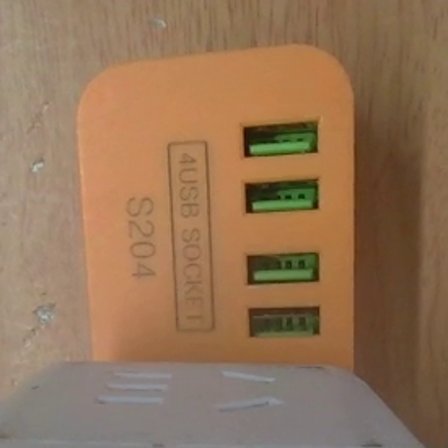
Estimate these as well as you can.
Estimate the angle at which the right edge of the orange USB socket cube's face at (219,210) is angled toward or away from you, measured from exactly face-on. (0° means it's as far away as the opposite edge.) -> 5 degrees toward.
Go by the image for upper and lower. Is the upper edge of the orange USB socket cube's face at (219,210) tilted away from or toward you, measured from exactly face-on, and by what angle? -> 4 degrees away.
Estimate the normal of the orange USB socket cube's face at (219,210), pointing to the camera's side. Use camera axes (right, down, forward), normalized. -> (-0.08, -0.04, -1.00)
